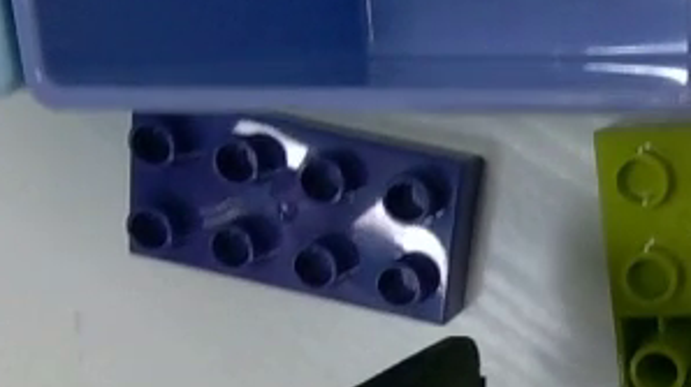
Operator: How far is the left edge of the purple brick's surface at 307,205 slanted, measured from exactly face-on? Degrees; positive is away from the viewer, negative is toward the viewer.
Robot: 28
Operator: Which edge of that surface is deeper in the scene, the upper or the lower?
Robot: the lower edge
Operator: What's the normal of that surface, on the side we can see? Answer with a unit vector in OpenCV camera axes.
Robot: x=-0.44, y=0.16, z=-0.88
